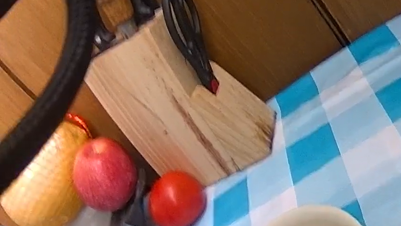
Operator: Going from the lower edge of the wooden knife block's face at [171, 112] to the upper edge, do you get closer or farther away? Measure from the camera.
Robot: closer
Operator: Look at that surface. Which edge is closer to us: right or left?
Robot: right
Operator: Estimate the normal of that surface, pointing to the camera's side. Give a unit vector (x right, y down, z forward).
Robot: (-0.25, 0.63, -0.74)
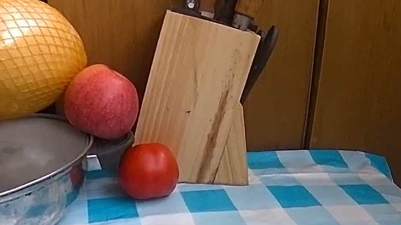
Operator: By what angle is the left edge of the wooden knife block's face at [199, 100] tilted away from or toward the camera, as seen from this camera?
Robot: 2° toward
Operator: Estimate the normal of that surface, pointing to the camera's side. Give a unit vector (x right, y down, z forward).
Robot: (0.04, 0.26, -0.96)
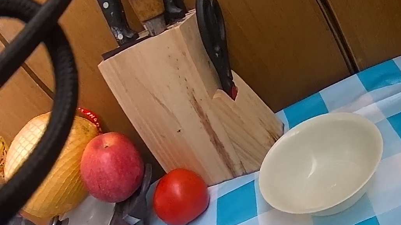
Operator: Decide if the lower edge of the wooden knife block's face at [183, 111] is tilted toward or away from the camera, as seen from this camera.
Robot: away
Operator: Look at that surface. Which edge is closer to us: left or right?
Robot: right
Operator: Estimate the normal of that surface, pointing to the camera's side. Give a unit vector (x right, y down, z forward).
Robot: (-0.27, 0.58, -0.77)
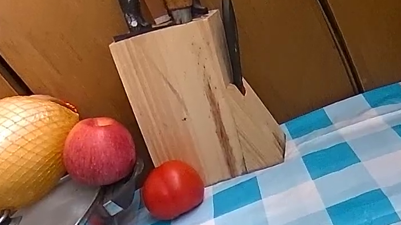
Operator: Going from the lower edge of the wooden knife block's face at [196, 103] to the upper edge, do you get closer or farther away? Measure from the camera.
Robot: closer
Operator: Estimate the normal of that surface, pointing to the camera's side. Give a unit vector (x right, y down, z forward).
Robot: (-0.18, 0.39, -0.90)
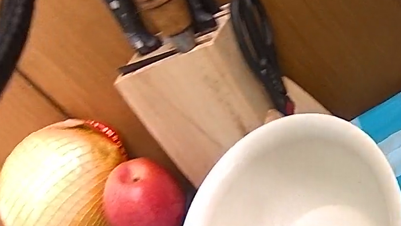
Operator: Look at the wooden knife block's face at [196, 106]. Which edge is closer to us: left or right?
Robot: right
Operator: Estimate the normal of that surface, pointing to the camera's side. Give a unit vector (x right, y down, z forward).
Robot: (-0.32, 0.65, -0.69)
